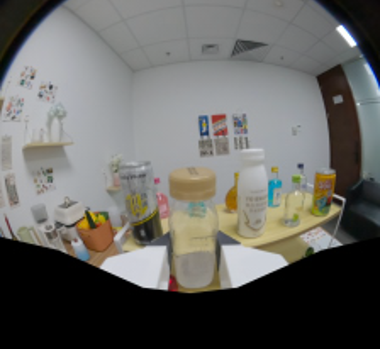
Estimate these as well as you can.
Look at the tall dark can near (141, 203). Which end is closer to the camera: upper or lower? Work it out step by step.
Ends: upper (134, 161); lower (151, 243)
Axis, lower to upper (right, down, forward): x=-0.10, y=-0.97, z=-0.21
Result: the upper end
